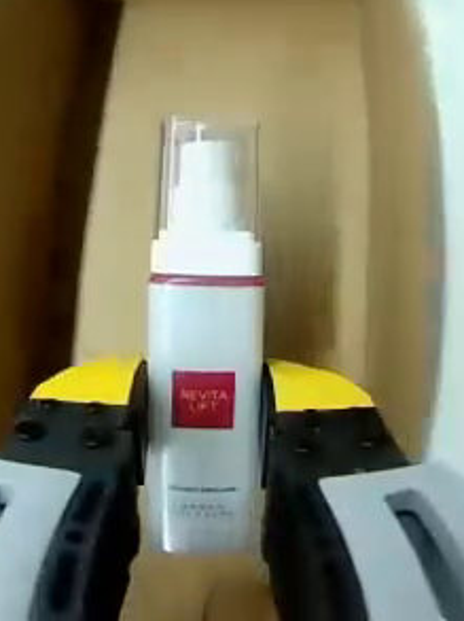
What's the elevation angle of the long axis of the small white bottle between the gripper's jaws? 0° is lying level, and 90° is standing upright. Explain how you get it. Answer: Ends: upper x=204, y=120; lower x=202, y=553
Axis, lower to upper (right, down, forward): x=0.00, y=-1.00, z=0.01
Up: x=-0.13, y=0.03, z=-0.99
Result: 2°
